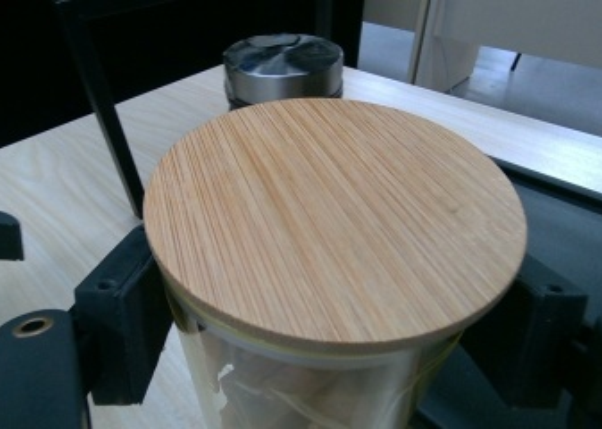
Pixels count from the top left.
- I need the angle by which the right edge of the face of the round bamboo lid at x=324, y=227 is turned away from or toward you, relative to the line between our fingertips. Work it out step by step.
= Normal (right, down, forward): [0.04, -0.73, -0.68]
Line between the fingertips: [1.00, 0.01, 0.08]
Result: 1° toward me
